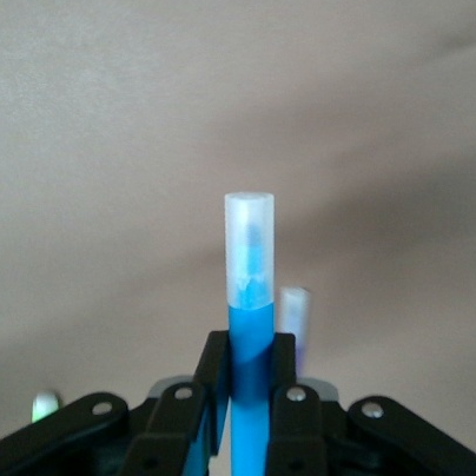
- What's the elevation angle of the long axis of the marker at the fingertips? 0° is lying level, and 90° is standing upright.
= 7 degrees
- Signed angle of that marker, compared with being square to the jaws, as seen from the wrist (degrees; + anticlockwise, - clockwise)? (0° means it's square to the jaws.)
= -1
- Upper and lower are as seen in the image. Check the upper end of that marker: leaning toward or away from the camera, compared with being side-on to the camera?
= Toward
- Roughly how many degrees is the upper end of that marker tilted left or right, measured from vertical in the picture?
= 0 degrees
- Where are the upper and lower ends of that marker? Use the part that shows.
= (251, 192) and (250, 475)
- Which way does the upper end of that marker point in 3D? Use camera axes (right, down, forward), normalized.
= [-0.01, -0.98, -0.21]
